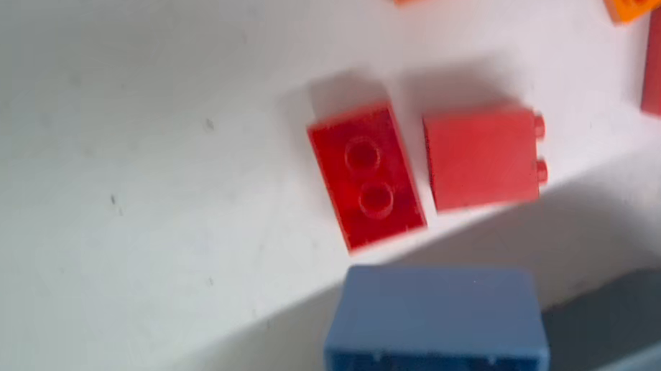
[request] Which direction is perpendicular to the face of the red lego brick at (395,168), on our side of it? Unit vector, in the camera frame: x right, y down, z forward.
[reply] [-0.12, 0.27, -0.96]
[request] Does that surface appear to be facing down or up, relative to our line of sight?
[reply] down
